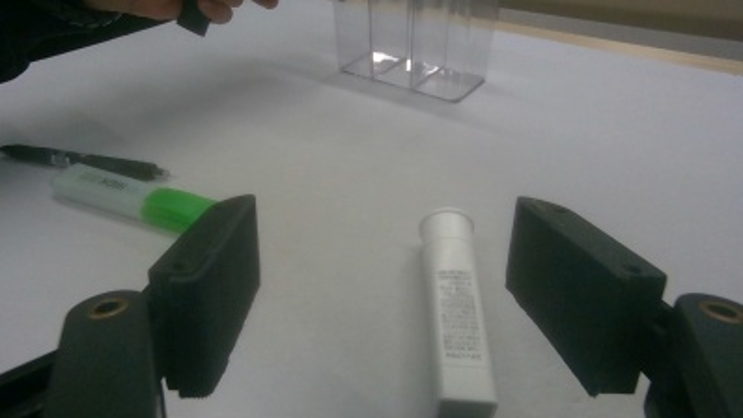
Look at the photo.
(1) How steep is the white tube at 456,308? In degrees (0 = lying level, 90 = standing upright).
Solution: 1 deg.
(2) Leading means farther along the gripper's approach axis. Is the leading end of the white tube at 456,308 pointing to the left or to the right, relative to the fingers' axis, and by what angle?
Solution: 5 deg right.
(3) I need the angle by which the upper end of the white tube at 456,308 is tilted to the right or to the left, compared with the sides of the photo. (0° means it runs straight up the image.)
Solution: 8 deg left.
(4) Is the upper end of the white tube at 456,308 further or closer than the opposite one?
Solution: Further.
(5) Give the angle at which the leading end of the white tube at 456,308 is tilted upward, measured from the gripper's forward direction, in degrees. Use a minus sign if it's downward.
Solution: 25
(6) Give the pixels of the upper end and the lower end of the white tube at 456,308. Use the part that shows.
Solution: 442,212 and 471,417
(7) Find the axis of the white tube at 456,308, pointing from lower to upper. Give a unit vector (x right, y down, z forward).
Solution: [0.03, -0.69, 0.72]
